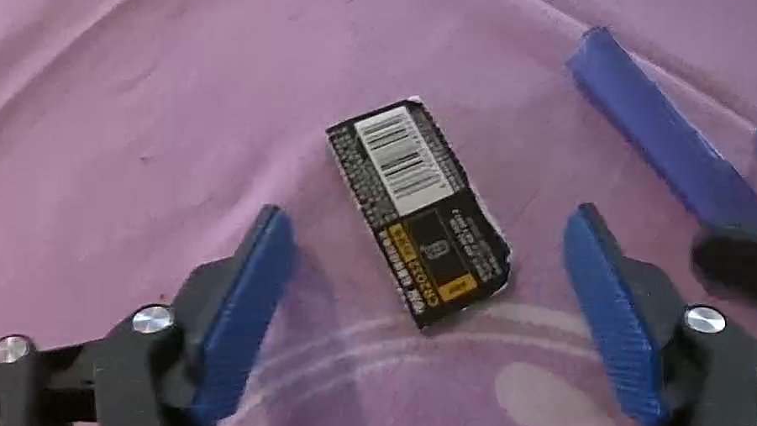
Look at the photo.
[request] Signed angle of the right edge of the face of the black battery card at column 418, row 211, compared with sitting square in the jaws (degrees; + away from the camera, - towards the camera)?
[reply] -2
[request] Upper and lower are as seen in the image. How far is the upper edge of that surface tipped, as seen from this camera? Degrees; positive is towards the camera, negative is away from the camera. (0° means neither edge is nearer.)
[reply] -22
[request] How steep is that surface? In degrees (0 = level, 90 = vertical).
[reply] 2 degrees
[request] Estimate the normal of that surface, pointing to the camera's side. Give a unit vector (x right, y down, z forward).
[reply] (-0.10, -0.37, -0.93)
